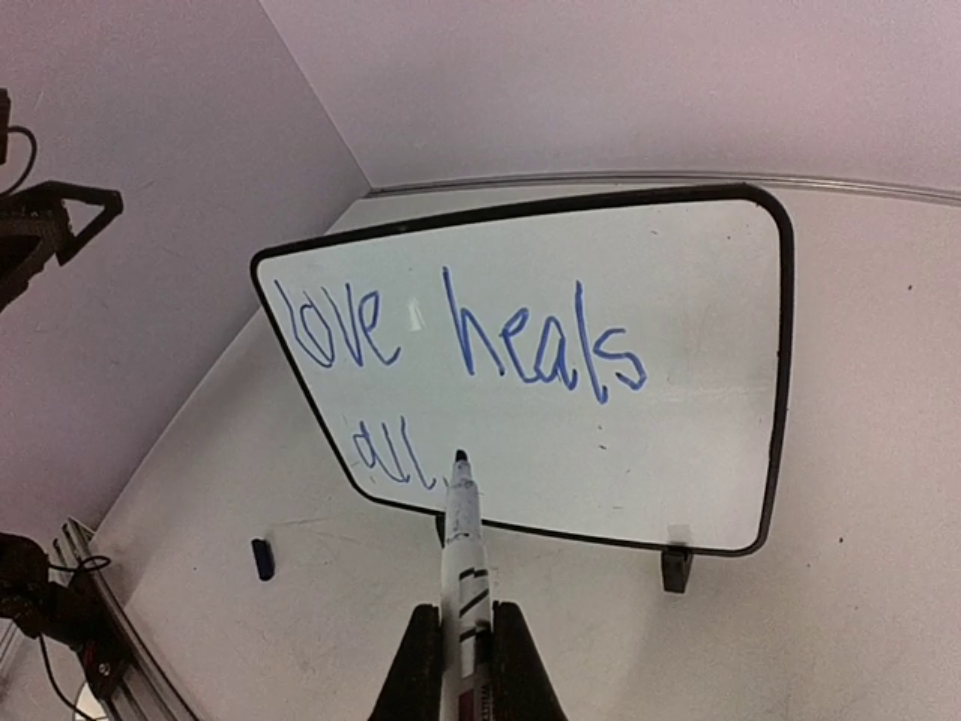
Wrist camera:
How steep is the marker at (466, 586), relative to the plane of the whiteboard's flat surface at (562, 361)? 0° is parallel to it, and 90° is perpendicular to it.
62°
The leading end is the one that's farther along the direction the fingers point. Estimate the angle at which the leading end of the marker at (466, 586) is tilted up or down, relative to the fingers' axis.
1° up
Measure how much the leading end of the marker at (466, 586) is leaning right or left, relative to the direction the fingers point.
1° left
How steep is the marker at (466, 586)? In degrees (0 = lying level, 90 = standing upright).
18°
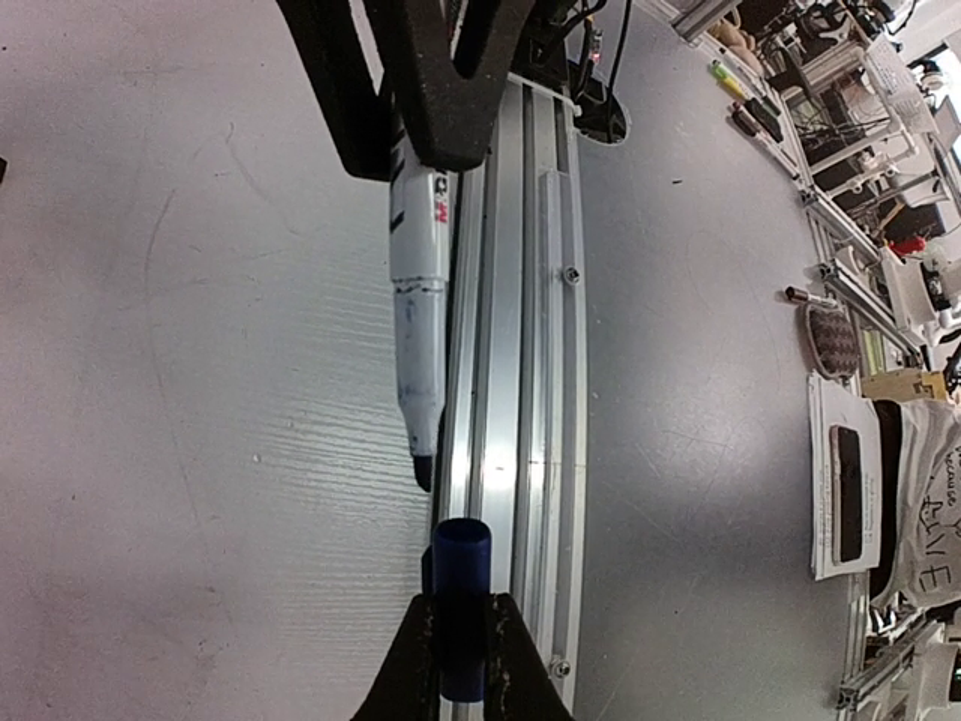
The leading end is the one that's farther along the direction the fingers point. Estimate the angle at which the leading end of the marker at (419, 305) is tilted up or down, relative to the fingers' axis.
69° up
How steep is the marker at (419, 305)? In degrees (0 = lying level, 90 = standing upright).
18°
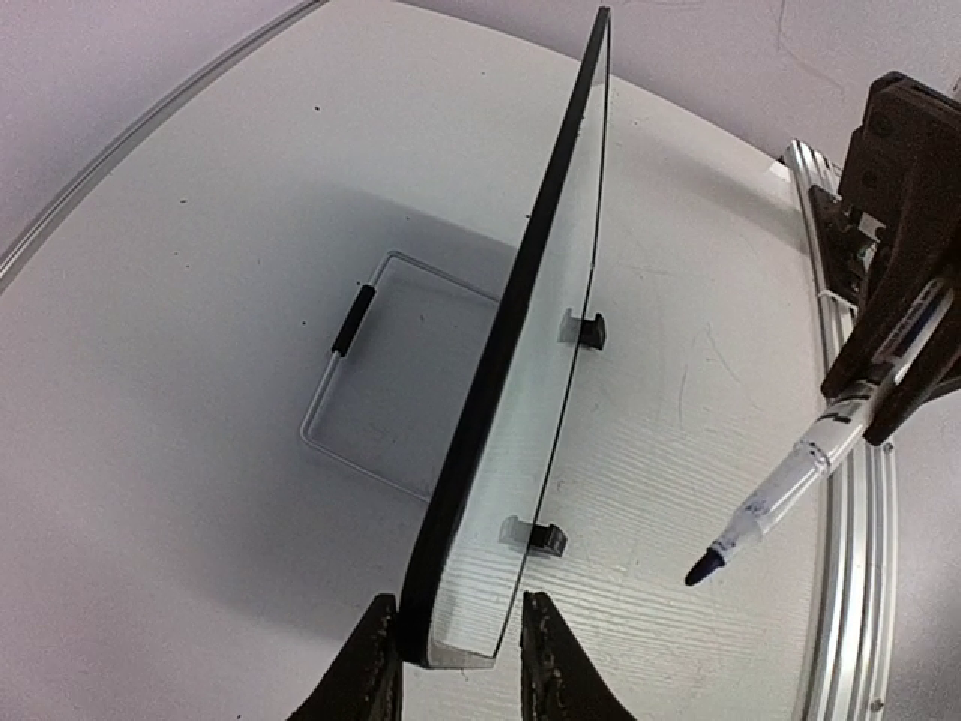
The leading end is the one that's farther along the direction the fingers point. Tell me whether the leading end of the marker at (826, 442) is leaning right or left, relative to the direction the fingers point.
right
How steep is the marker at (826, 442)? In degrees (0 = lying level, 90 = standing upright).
16°
